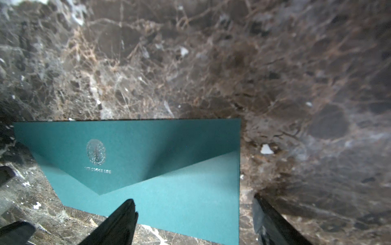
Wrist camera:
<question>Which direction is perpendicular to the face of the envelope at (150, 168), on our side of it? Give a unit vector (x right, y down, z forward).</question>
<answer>[-0.24, 0.37, -0.89]</answer>
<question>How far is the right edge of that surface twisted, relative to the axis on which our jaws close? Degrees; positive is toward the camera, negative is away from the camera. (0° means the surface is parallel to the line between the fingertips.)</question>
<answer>14</answer>
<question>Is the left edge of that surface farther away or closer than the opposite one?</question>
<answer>Farther away.</answer>
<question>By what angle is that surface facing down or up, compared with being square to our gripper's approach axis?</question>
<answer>2 degrees up.</answer>
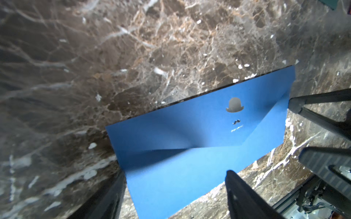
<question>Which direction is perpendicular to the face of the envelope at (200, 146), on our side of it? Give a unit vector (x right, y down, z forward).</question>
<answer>[0.42, 0.28, -0.86]</answer>
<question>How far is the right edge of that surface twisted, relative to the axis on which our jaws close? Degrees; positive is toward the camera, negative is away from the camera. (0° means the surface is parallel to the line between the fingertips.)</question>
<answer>-24</answer>
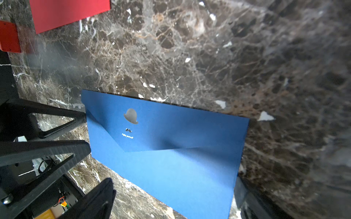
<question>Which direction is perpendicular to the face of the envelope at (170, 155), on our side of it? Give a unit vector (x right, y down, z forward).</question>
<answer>[-0.48, 0.20, -0.85]</answer>
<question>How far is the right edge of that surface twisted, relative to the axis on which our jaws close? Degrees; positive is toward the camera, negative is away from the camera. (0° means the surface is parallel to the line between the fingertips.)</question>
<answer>29</answer>
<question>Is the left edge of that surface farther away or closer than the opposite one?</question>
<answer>Farther away.</answer>
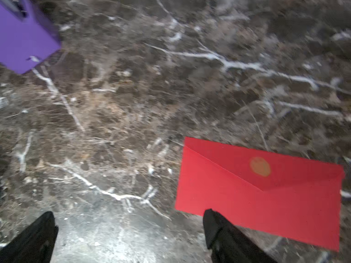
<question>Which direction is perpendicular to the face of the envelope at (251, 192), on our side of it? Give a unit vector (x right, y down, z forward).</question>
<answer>[0.17, -0.12, -0.98]</answer>
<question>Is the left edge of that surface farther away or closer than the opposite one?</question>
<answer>Closer.</answer>
